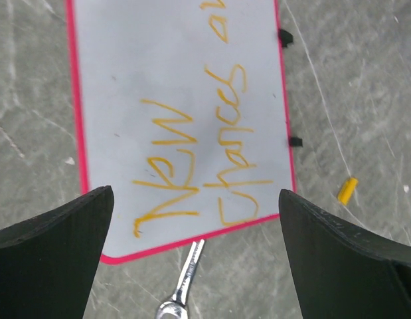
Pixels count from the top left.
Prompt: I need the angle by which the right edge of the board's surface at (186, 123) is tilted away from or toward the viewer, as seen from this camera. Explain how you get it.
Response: Normal (right, down, forward): (0.60, -0.07, -0.80)
Result: 34 degrees away

